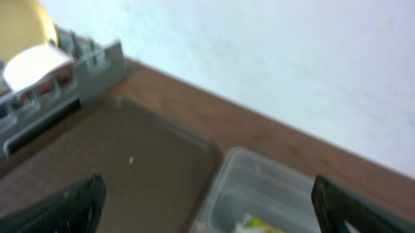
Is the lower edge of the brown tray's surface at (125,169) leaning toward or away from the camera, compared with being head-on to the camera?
Toward
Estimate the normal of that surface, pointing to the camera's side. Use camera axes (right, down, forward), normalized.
(0.22, -0.71, -0.67)
